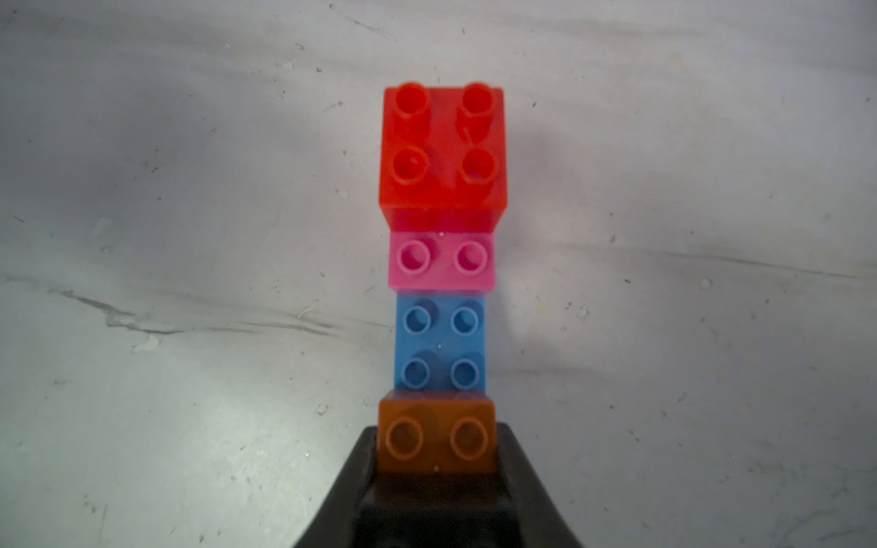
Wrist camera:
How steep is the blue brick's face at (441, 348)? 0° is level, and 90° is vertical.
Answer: 5°.
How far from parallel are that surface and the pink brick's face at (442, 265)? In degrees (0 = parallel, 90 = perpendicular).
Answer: 3°.
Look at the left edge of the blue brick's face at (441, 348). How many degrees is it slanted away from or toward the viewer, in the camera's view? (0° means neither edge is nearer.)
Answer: 1° away from the viewer.
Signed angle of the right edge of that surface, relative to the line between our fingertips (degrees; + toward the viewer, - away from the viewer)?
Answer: 2
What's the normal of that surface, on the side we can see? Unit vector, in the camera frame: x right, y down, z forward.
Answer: (-0.03, -0.09, -1.00)
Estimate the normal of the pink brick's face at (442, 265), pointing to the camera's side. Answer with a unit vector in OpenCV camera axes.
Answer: (-0.04, -0.14, -0.99)
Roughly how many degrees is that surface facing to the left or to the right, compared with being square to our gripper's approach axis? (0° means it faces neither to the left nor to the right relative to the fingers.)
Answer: 4° to the left.
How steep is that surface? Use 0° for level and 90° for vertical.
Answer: 4°.
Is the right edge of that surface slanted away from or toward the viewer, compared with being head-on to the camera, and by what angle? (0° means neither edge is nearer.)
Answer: 2° toward the viewer.
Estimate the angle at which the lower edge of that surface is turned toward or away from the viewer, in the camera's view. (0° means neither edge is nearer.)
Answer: 10° toward the viewer.
